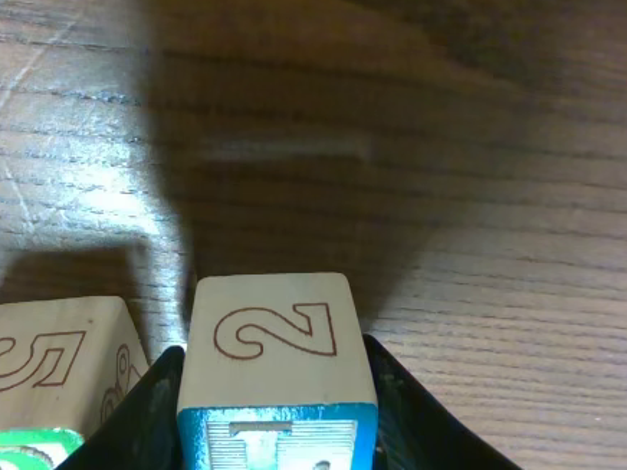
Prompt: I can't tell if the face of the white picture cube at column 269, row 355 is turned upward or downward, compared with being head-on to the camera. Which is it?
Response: upward

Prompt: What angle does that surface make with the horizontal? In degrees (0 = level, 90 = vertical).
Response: 87 degrees

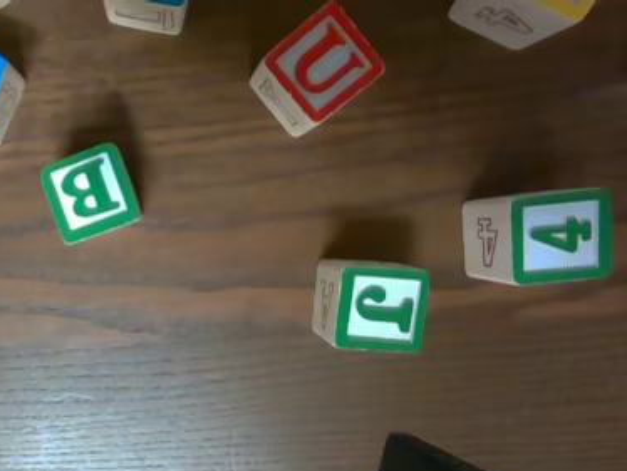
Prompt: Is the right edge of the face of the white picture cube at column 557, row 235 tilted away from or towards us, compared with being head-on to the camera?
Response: away from us

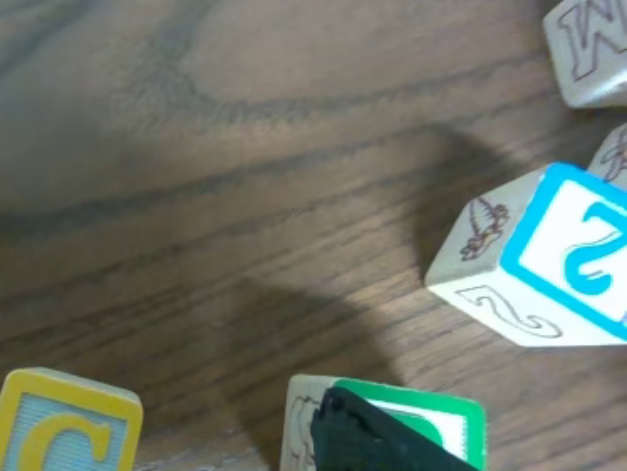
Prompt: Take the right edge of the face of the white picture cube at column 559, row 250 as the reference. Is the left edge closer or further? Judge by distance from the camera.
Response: closer

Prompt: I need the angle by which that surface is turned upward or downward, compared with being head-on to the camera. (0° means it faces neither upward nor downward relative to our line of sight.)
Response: upward by 14 degrees

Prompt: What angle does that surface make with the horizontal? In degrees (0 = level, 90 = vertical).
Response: 1 degree

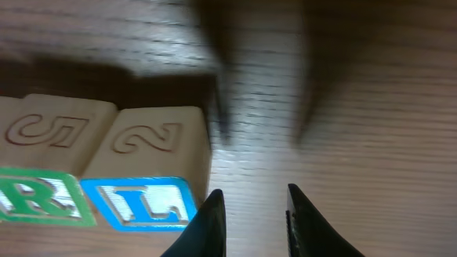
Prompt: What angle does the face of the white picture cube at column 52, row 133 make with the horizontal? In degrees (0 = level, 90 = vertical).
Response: 82 degrees

